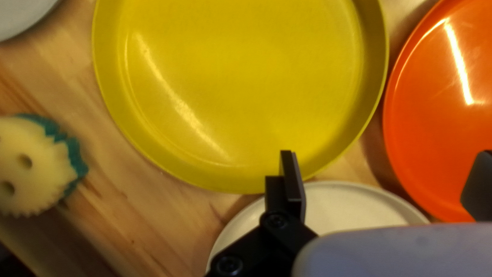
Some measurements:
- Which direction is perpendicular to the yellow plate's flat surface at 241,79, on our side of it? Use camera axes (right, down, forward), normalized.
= [-0.06, 0.19, -0.98]
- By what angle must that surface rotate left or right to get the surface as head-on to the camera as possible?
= Turn it right by 4°.
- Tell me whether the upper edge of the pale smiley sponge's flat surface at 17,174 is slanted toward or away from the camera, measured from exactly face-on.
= Toward the camera.
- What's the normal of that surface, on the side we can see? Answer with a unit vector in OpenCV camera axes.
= [-0.06, 0.19, -0.98]
